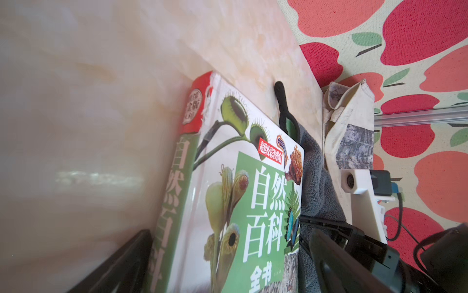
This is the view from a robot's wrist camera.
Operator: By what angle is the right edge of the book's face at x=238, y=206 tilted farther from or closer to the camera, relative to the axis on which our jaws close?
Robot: 47 degrees farther
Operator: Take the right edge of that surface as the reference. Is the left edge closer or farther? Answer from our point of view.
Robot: closer
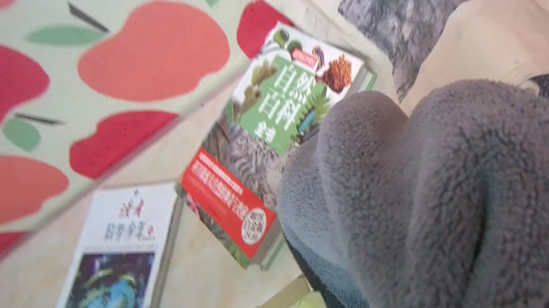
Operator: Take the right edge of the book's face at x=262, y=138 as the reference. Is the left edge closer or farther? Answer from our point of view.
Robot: farther
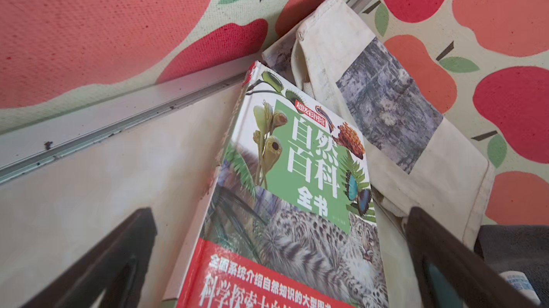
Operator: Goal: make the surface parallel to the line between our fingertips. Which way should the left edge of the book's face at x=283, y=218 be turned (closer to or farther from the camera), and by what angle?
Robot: turn it 36 degrees farther from the camera
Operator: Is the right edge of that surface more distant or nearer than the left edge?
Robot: more distant
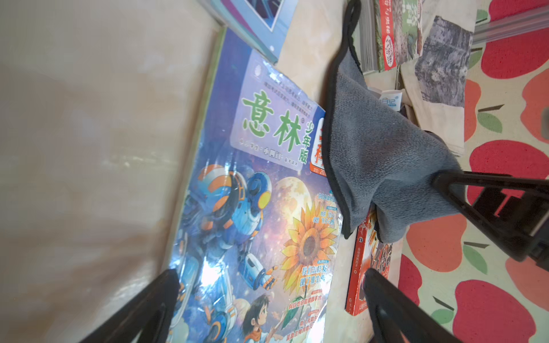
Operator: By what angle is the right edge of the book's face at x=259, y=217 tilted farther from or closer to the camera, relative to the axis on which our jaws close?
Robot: 42 degrees farther
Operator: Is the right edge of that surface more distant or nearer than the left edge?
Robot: more distant
